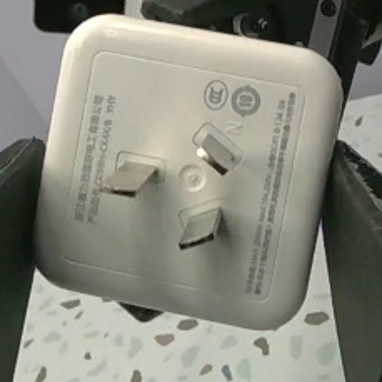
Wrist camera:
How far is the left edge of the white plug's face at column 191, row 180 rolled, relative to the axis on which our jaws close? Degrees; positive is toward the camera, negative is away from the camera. -6
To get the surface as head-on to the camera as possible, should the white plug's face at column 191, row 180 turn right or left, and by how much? turn it 7 degrees right
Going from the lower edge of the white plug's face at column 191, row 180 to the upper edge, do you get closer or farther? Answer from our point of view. closer
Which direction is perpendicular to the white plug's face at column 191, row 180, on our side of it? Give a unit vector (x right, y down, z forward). x=-0.12, y=0.16, z=-0.98
